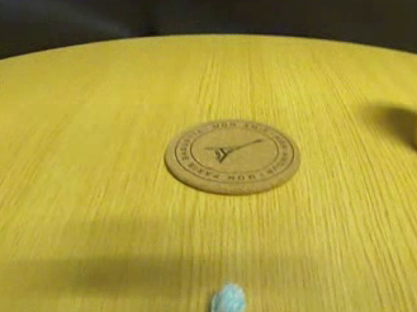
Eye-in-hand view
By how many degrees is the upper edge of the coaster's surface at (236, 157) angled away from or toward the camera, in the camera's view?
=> 55° away
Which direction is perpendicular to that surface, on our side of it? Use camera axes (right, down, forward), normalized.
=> (-0.01, -0.82, -0.57)
